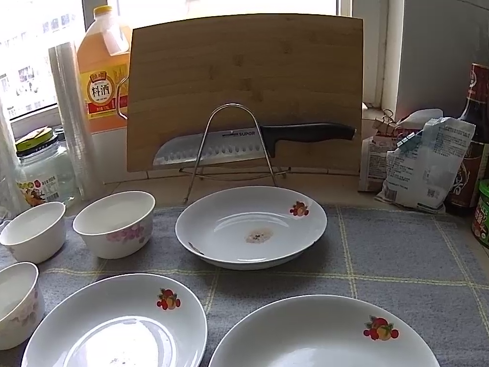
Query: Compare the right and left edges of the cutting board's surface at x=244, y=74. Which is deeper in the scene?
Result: The left edge
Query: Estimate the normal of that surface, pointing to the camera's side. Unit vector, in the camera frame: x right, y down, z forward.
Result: [-0.15, 0.06, -0.99]
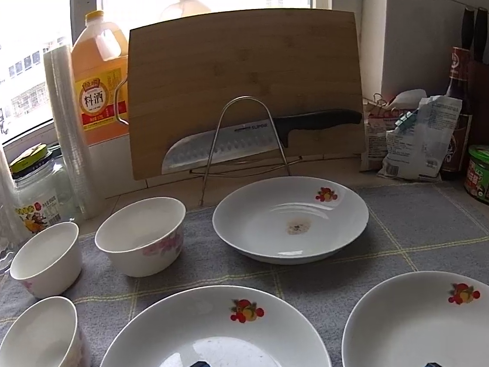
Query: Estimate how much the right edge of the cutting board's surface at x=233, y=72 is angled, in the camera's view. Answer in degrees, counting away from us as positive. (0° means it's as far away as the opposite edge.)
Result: 0
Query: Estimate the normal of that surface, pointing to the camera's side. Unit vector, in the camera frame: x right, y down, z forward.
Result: [0.03, 0.07, -1.00]
